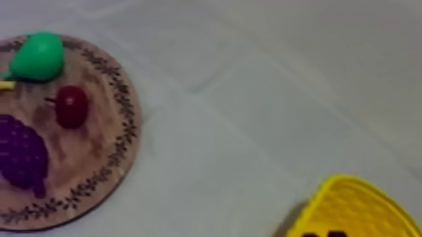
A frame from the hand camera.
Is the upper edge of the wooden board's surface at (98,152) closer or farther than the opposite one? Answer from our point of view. farther
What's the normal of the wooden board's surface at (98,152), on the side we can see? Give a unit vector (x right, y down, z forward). x=0.22, y=-0.62, z=-0.75
